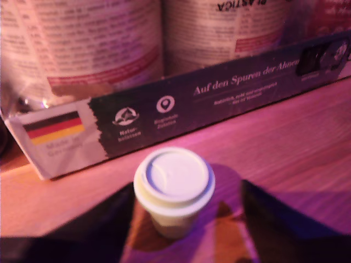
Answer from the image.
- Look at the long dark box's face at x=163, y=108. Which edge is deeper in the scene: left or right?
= right
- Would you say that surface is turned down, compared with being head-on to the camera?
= yes
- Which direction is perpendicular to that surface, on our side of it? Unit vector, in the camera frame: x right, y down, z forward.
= (0.44, 0.63, -0.64)
